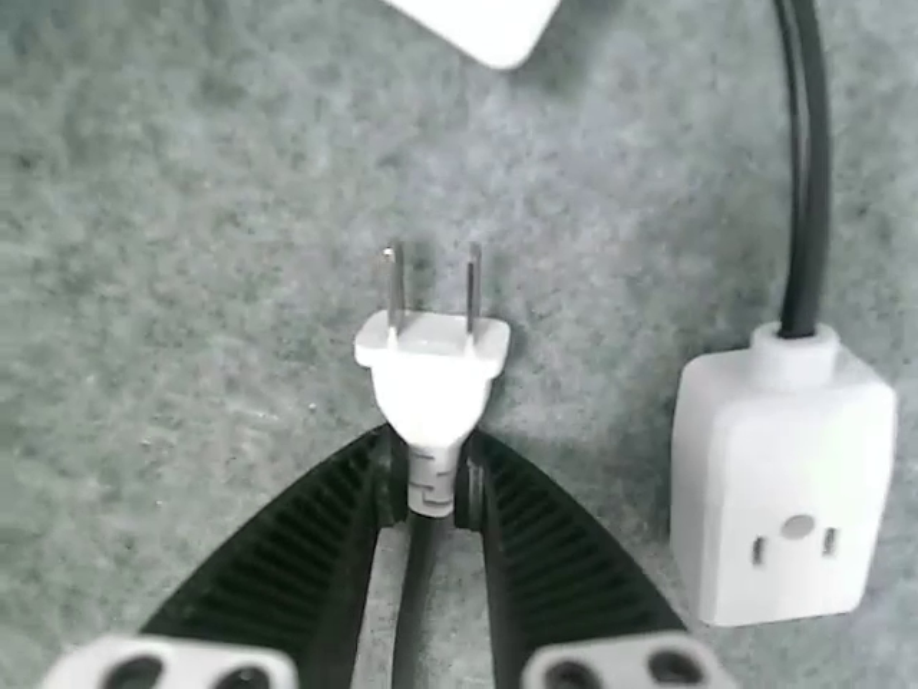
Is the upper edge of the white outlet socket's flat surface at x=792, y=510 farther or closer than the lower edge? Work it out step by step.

Normal (right, down, forward): [0.00, 0.41, -0.91]
Result: closer

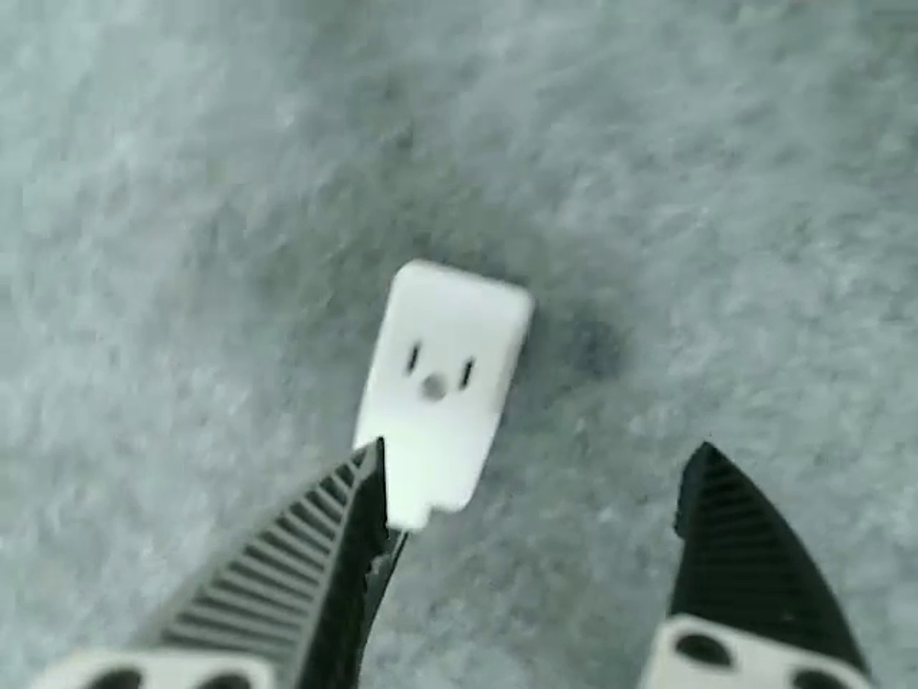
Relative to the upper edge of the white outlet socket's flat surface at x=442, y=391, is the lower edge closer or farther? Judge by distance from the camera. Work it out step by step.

Normal (right, down, forward): [-0.17, 0.14, -0.98]
Result: farther

